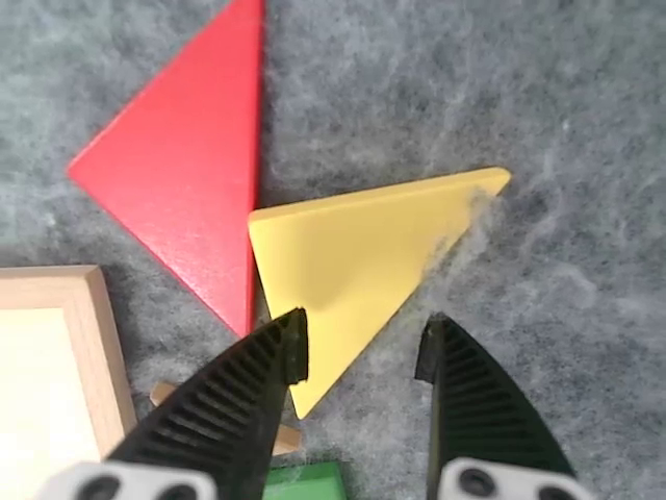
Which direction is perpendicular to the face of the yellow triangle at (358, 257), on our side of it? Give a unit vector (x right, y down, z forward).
x=0.00, y=0.37, z=-0.93
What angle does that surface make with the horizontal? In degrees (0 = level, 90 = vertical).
6°
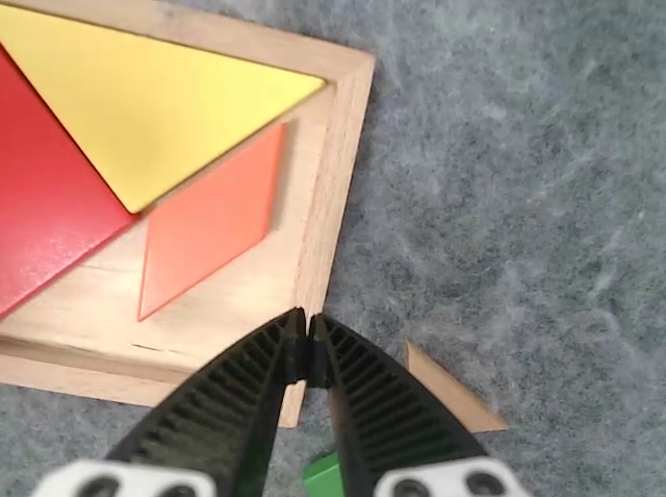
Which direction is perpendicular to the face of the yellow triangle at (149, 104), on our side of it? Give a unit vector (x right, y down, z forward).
x=0.05, y=0.14, z=-0.99
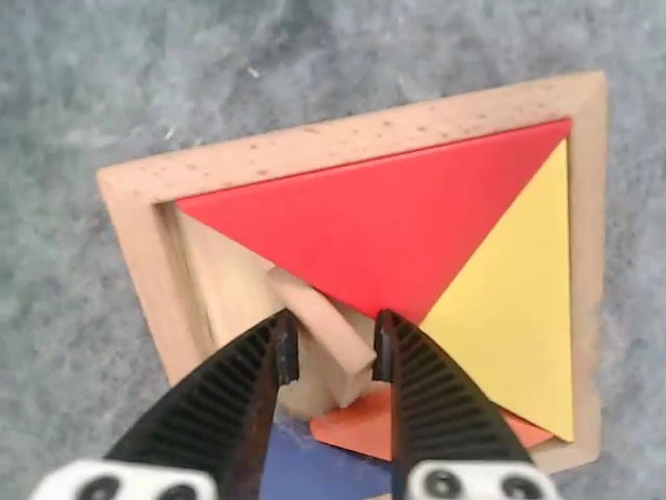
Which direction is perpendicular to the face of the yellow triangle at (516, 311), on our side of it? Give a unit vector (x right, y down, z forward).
x=0.13, y=0.31, z=-0.94
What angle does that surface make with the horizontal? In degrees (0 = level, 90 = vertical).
1°
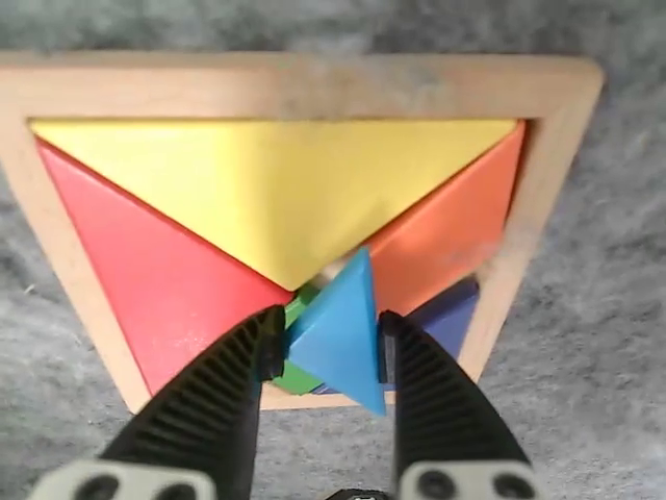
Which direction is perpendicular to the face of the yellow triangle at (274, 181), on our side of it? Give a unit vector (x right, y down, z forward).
x=0.05, y=0.65, z=-0.76
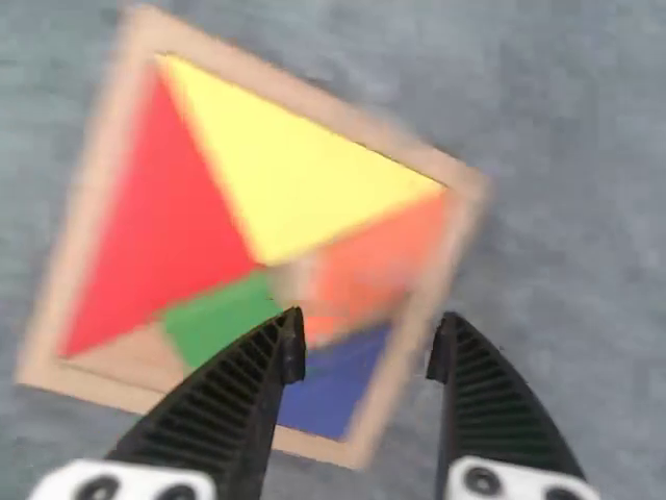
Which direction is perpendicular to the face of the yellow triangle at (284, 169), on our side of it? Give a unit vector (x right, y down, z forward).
x=0.23, y=0.26, z=-0.94
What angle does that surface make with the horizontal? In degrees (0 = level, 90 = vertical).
4°
